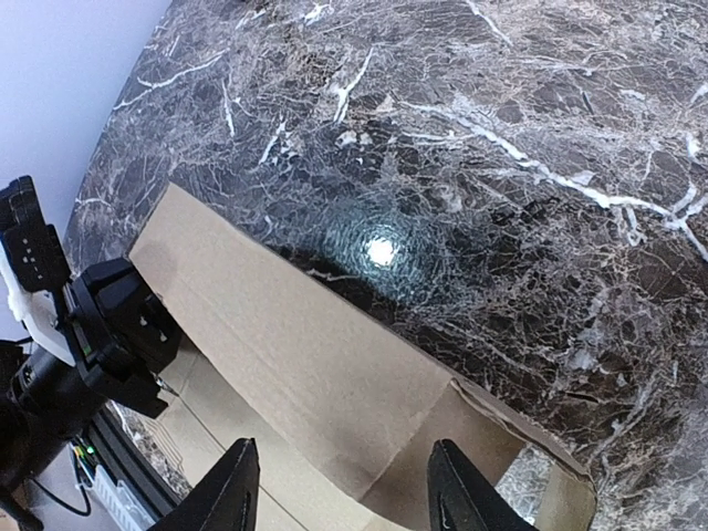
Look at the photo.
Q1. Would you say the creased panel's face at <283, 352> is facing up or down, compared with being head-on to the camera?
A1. Up

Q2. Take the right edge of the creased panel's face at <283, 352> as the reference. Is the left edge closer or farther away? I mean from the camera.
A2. Farther away

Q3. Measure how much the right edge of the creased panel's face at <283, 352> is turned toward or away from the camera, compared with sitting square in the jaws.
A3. Toward the camera by 23 degrees

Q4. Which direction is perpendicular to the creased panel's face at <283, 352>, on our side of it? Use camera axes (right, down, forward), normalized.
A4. x=-0.38, y=-0.33, z=-0.86

